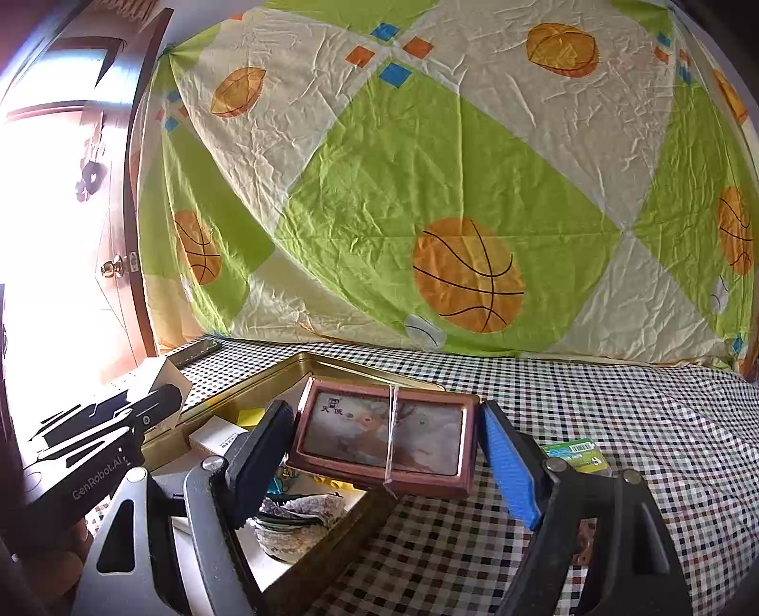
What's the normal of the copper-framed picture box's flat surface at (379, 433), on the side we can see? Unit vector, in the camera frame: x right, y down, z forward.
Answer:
(-0.11, -0.67, -0.73)
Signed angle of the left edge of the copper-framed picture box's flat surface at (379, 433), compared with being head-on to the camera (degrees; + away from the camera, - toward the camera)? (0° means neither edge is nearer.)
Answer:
7
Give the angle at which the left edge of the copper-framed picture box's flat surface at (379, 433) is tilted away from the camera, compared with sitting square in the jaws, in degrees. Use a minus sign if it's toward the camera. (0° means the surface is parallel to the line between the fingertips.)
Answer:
6
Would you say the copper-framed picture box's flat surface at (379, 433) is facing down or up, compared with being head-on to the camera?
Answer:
up
